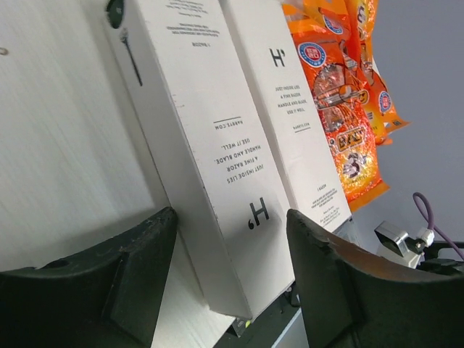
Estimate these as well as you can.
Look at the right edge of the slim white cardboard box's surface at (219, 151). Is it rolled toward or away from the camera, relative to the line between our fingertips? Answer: Away from the camera.
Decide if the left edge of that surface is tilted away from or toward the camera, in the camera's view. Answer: Toward the camera.
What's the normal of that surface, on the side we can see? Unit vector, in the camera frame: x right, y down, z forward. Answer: x=0.62, y=-0.17, z=-0.77
